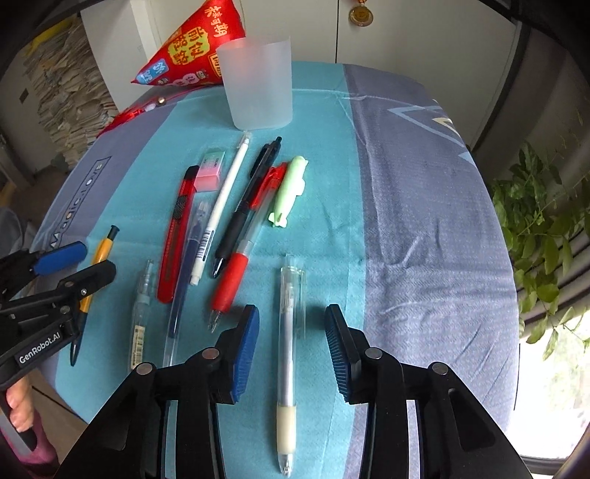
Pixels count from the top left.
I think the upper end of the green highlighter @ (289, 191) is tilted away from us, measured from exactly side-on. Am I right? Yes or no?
yes

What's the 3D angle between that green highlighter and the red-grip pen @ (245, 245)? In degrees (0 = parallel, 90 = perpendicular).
4 degrees

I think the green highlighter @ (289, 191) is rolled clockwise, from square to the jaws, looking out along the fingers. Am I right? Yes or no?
yes

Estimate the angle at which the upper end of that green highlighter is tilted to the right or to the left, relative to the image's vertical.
21 degrees right

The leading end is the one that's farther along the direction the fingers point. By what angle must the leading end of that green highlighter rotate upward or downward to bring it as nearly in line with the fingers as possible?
turn it 51 degrees down

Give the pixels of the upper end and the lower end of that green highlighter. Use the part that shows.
(302, 156) and (275, 226)

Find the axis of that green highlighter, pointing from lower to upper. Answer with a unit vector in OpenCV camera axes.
(0.28, -0.86, 0.44)

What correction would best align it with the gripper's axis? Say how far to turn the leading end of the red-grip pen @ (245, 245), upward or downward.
turn it 47 degrees down

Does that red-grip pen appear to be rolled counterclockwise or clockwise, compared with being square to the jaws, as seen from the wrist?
CW

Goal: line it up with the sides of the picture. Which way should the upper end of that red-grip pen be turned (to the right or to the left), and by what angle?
turn it 22 degrees left

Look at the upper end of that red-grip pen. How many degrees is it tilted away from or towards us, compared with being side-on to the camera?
29 degrees away

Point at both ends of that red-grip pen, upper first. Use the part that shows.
(282, 161) and (212, 332)

